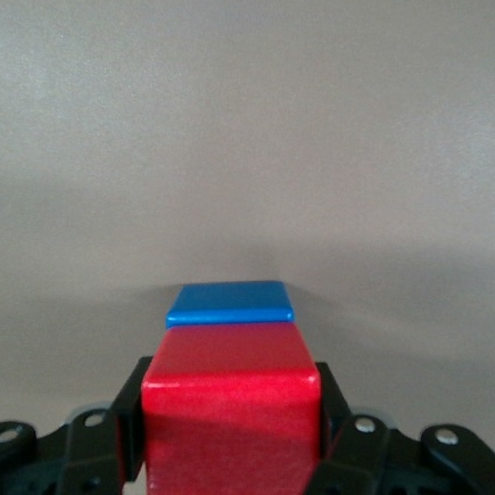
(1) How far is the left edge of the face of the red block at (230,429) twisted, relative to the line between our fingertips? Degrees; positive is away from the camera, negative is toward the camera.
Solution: -3
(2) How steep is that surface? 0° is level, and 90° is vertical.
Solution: 1 deg
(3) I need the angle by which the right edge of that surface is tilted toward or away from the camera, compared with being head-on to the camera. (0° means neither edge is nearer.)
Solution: 0 deg
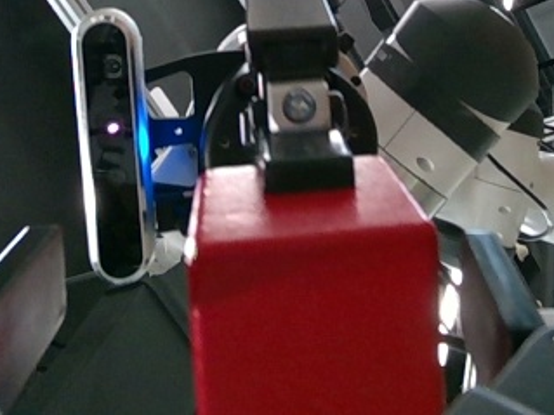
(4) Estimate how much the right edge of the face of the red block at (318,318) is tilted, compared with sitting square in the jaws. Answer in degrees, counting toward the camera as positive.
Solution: -4
